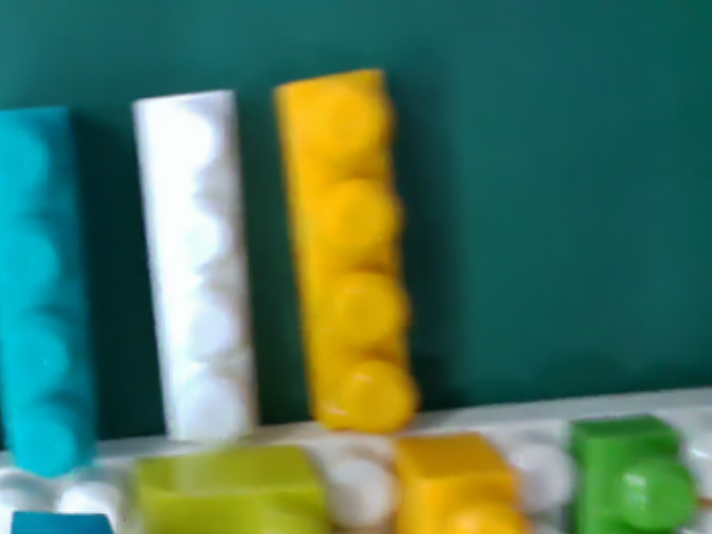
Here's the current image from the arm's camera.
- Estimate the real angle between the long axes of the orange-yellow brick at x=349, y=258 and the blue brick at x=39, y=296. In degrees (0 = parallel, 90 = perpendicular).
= 8°
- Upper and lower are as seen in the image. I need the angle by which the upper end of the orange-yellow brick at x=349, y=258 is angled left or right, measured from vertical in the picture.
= left by 6°
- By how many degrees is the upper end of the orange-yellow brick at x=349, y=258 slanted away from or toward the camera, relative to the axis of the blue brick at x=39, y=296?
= toward the camera by 6°
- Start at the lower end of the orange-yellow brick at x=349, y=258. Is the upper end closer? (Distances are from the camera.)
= yes
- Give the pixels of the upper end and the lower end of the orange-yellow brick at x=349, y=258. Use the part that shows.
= x=331, y=76 and x=366, y=432
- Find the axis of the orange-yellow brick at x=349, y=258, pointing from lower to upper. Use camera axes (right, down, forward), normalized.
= [-0.11, -0.97, -0.20]
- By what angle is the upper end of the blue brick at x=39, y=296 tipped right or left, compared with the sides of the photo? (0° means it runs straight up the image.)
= left by 4°
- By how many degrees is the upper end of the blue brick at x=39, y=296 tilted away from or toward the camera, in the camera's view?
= toward the camera by 7°
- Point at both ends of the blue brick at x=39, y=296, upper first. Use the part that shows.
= x=26, y=109 and x=53, y=476
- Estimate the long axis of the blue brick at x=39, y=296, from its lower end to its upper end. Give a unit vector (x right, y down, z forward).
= [-0.02, -0.99, -0.10]
